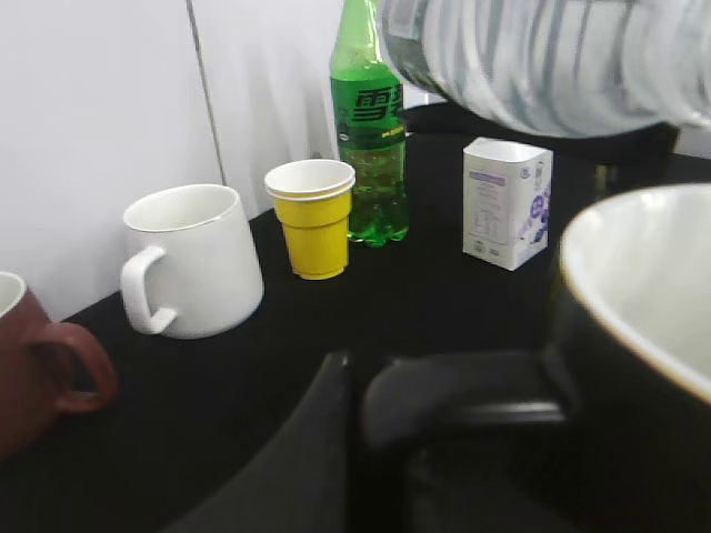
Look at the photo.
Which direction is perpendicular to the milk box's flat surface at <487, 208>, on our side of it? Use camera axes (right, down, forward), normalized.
x=-0.74, y=0.39, z=-0.54
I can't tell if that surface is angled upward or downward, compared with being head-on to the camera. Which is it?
downward
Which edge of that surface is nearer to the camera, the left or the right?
the right edge
